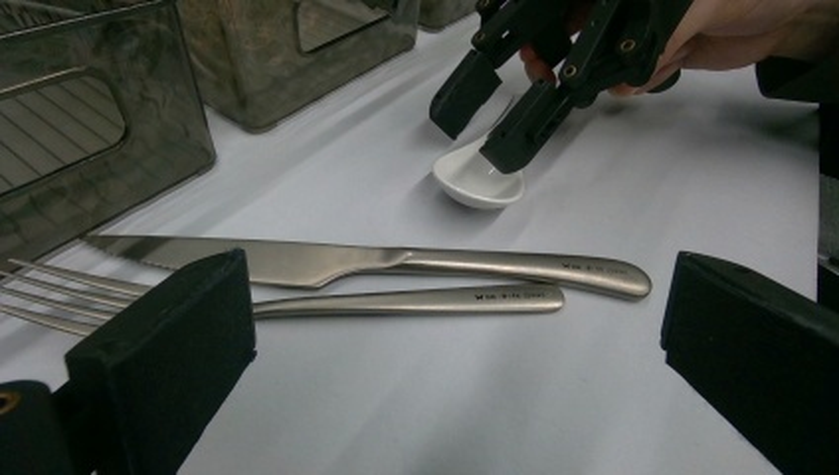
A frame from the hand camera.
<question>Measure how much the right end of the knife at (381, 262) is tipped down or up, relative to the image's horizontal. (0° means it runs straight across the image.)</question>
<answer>down by 2 degrees</answer>
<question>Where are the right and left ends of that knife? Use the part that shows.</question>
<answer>(650, 272) and (83, 250)</answer>
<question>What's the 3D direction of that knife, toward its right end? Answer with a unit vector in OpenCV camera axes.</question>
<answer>x=1.00, y=0.04, z=0.08</answer>
